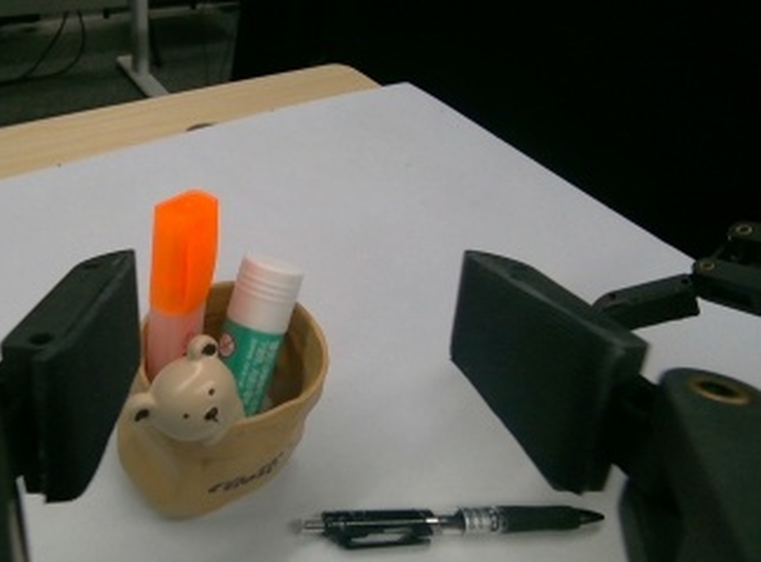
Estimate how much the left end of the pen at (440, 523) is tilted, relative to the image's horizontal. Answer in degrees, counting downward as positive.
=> 3
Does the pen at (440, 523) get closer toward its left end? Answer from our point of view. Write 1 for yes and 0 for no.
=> 1
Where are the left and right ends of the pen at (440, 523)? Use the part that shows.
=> (298, 530) and (602, 516)
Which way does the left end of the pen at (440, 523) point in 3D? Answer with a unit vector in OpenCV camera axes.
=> x=-0.93, y=-0.04, z=-0.38
